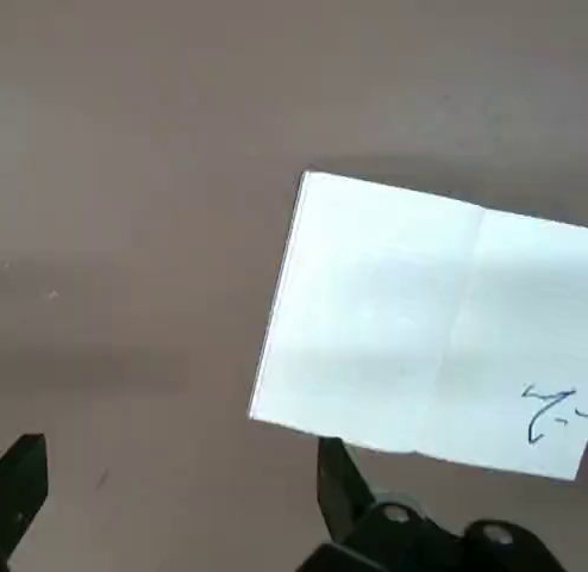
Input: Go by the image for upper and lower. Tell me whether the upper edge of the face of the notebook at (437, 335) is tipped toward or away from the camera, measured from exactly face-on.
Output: Toward the camera.
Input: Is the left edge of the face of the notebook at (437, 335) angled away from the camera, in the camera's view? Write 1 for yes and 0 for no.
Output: 0
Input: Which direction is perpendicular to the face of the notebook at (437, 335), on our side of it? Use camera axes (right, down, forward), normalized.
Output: [0.14, 0.17, -0.97]
